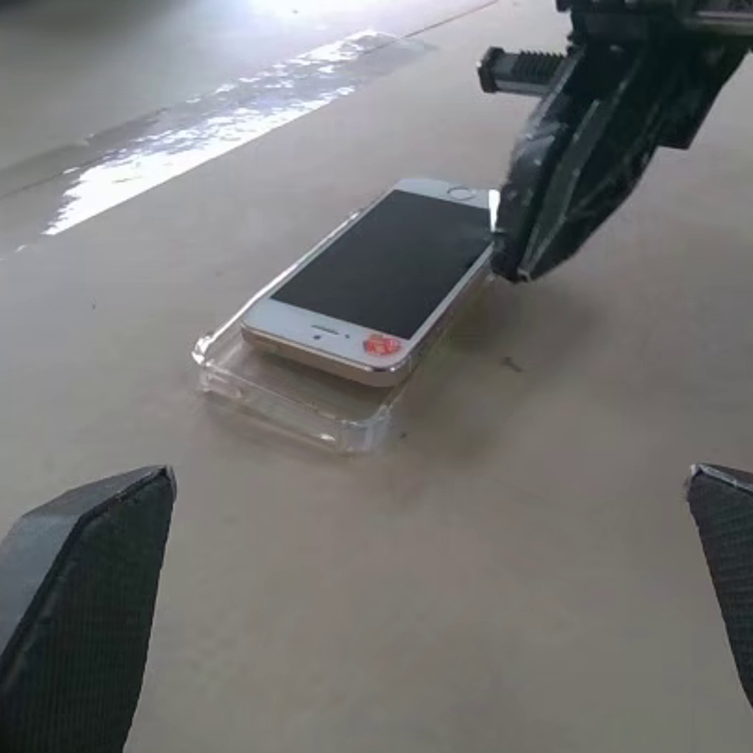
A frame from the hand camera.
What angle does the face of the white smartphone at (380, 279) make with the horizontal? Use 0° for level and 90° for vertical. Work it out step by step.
Normal (right, down, forward): (0.03, -0.75, -0.66)
Up: (0.11, -0.77, -0.63)
Result: 5°
